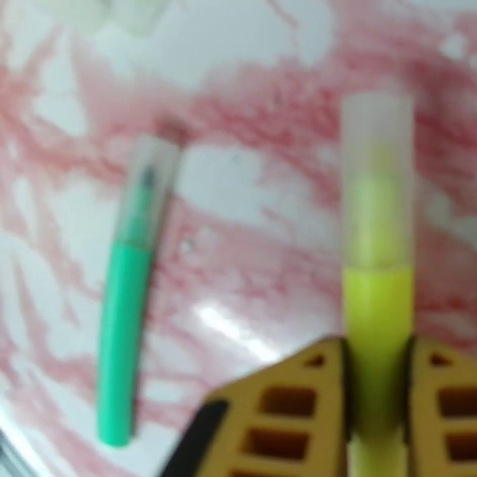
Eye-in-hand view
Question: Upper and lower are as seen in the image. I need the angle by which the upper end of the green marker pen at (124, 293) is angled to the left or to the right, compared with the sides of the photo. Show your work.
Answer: Ends: upper (159, 137); lower (114, 446)
Result: 8° right

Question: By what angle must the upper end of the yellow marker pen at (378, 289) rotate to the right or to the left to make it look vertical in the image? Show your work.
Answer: Ends: upper (378, 92); lower (378, 476)
Result: 0°

